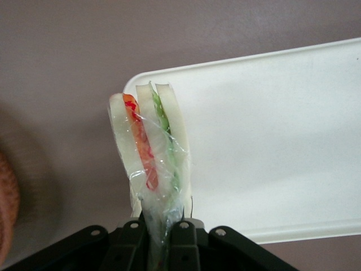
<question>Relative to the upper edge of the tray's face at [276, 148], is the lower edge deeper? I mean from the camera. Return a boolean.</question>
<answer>true</answer>
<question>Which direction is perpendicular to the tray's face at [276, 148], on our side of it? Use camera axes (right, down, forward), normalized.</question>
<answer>(-0.04, 0.27, -0.96)</answer>
